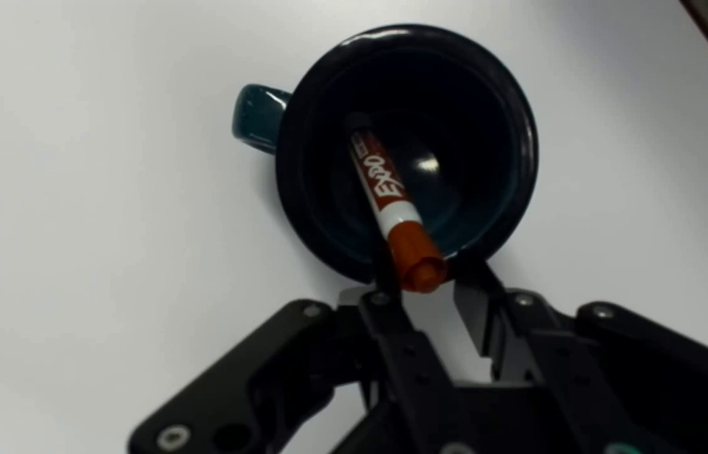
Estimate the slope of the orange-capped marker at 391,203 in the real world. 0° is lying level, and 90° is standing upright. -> 48°
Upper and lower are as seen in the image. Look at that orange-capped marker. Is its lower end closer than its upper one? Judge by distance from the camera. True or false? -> true
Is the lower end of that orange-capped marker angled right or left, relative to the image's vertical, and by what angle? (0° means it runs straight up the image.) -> 25° right
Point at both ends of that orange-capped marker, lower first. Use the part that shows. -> 431,291 and 350,114
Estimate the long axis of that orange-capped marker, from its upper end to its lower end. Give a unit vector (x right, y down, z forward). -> (0.22, 0.64, -0.73)
